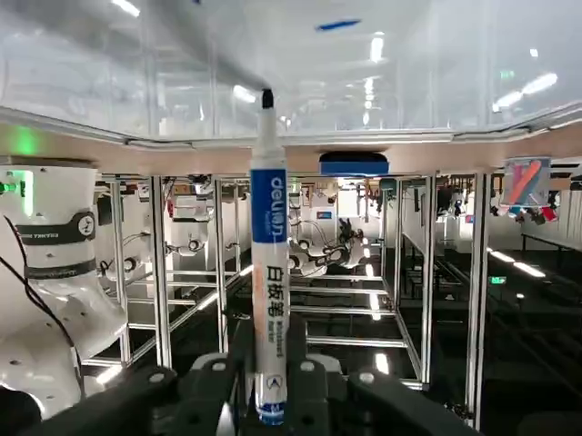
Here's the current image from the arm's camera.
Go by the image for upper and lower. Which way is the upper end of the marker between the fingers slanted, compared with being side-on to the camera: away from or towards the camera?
Towards
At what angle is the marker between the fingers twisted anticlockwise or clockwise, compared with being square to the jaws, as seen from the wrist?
0°
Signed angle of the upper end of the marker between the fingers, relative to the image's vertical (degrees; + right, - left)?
-1
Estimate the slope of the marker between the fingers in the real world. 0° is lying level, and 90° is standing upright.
88°
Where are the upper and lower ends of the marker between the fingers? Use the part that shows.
x=267, y=89 and x=273, y=424
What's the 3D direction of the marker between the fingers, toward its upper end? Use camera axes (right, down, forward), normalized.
(-0.01, -0.99, -0.11)
